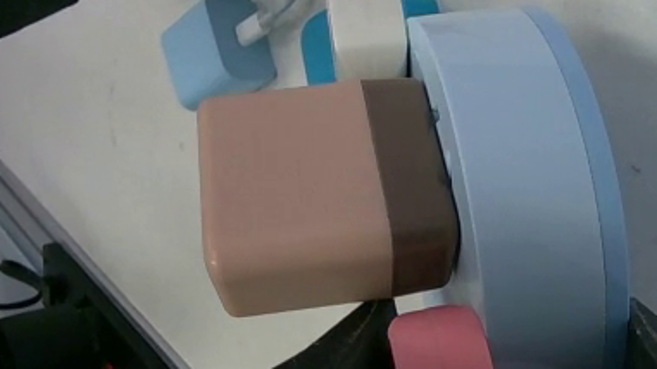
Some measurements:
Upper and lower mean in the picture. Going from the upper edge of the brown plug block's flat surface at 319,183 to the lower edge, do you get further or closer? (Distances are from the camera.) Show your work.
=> Normal (right, down, forward): x=-0.09, y=-0.53, z=-0.85
Result: closer
